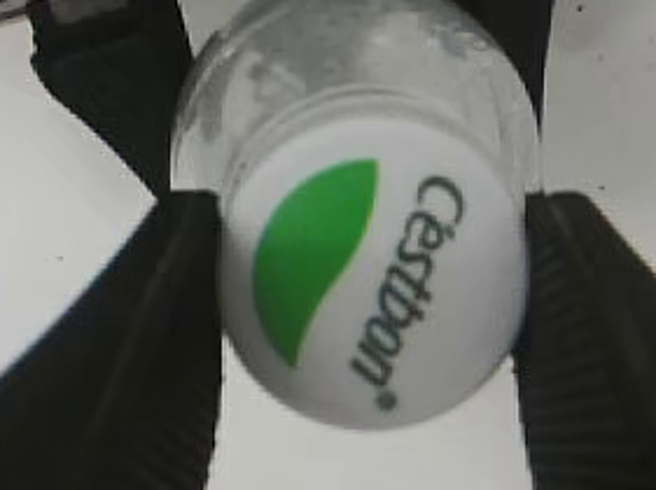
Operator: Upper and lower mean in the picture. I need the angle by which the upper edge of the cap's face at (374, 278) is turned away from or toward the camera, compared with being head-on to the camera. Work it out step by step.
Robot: Normal (right, down, forward): x=-0.02, y=0.23, z=-0.97
Result: toward by 15 deg
